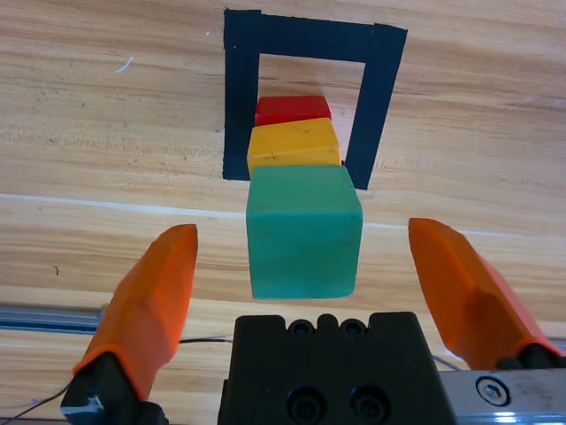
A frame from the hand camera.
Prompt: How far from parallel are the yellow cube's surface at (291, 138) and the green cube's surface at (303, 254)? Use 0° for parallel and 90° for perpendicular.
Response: 78°

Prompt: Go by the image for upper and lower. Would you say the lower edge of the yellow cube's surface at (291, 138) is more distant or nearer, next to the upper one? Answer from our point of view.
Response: nearer

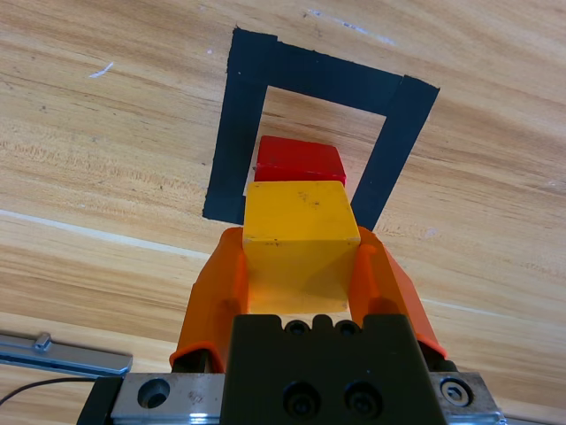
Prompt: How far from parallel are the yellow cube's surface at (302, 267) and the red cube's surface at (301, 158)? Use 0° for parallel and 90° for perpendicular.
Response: 85°

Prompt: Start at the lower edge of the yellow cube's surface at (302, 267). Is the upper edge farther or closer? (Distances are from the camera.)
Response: closer

